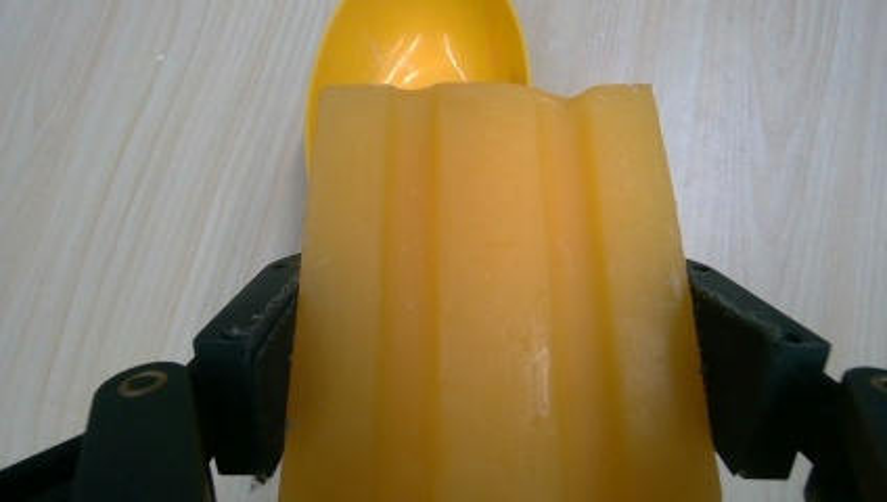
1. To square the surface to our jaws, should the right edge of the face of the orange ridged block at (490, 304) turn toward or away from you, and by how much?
Turn it away from me by 1 deg
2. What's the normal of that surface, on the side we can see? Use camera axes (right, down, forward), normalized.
[-0.02, -0.23, -0.97]
